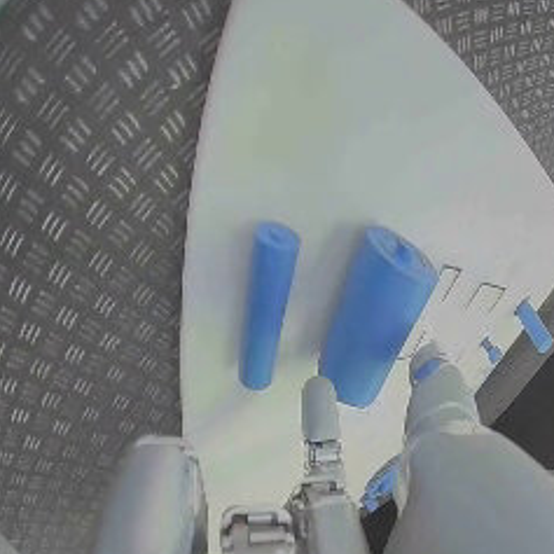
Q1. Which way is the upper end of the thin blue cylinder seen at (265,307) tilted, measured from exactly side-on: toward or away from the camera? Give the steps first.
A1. Ends: upper (278,224); lower (255,389)
Axis, lower to upper (right, down, forward): x=0.17, y=-0.86, z=-0.49
Result: toward the camera

